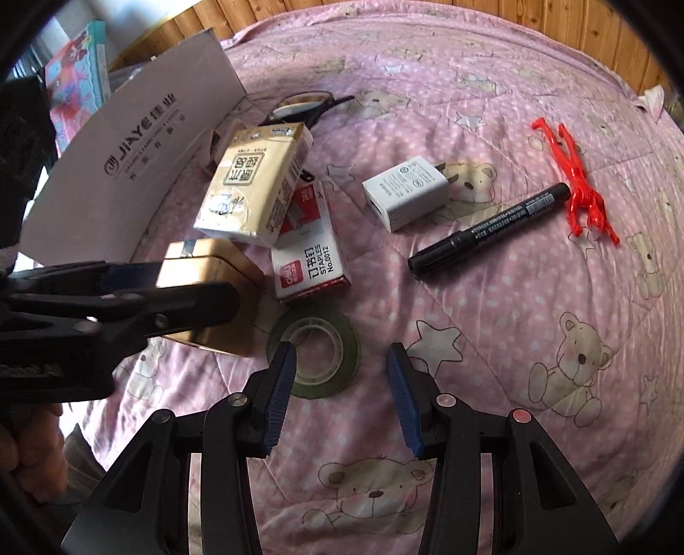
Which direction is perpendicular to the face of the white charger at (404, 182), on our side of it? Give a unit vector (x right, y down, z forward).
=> [-0.25, -0.40, -0.88]
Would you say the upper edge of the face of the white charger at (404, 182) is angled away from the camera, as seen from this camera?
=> yes
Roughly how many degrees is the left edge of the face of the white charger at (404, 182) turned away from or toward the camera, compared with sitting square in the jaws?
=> 15° away
